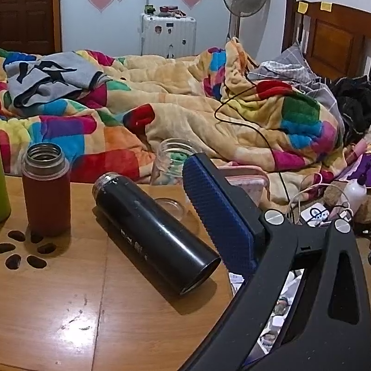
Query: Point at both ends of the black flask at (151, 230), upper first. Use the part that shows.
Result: (100, 176) and (203, 281)
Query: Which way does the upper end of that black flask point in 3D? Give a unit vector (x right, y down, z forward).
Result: [-0.70, -0.55, 0.47]
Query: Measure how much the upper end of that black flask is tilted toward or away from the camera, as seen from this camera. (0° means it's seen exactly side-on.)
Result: Away from the camera by 29 deg.
